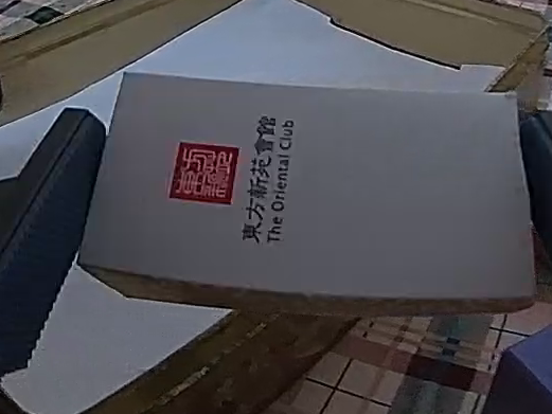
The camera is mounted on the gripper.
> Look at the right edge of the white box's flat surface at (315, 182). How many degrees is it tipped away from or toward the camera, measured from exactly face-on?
2 degrees toward
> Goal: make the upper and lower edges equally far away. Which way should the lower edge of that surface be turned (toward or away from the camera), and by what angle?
turn it 23 degrees away from the camera
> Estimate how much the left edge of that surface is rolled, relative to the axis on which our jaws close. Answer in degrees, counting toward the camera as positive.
-3
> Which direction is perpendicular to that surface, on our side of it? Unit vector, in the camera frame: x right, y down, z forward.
x=-0.08, y=-0.36, z=-0.93
